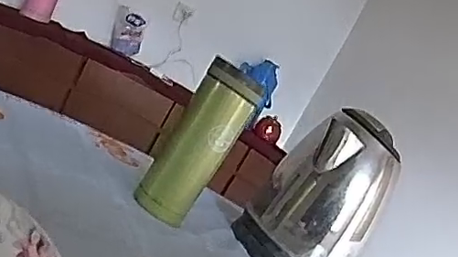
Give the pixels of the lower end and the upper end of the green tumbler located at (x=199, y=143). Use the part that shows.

(x=155, y=216) and (x=241, y=71)

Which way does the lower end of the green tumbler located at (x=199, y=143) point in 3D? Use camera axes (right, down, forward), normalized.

[-0.54, 0.84, 0.06]

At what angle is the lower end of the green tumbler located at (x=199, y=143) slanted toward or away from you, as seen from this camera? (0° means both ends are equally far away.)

6° away

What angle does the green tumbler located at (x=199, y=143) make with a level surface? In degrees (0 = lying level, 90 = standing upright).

88°

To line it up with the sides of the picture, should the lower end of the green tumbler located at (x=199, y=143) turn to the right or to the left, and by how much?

turn it 31° right

